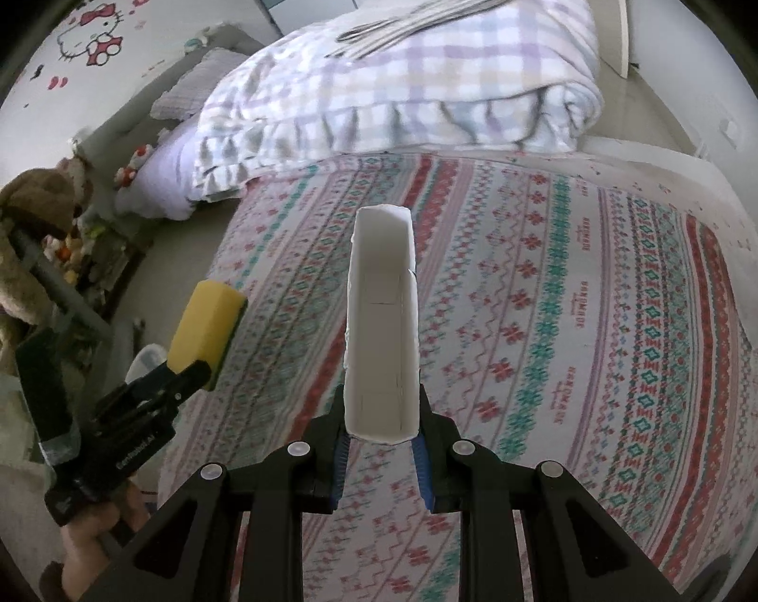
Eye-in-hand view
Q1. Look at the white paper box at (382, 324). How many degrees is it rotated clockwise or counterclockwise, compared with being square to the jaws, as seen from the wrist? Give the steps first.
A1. Ends: upper (381, 205); lower (384, 444)
Axis, lower to upper (right, down, forward): x=-0.01, y=-0.92, z=0.40
Fingers: x=0.00, y=-0.20, z=0.98
Result: 1 deg CCW

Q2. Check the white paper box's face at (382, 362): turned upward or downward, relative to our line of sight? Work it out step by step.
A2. Normal (right, down, forward): x=-0.16, y=-0.38, z=-0.91
Result: Up

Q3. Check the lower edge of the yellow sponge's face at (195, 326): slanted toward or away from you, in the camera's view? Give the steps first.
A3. Normal (right, down, forward): x=-0.31, y=-0.42, z=-0.85
Result: Toward

